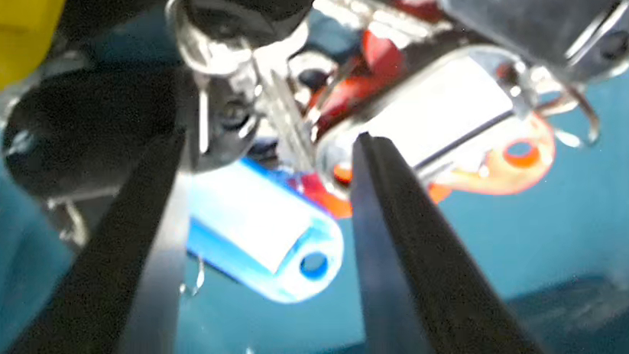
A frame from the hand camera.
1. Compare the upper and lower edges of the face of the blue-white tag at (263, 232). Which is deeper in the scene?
lower
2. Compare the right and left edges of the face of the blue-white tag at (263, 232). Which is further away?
right
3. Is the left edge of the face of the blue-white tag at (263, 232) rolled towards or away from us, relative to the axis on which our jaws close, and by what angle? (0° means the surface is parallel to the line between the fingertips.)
8° towards
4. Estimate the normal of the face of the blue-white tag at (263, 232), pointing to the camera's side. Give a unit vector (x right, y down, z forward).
(0.23, 0.59, -0.78)
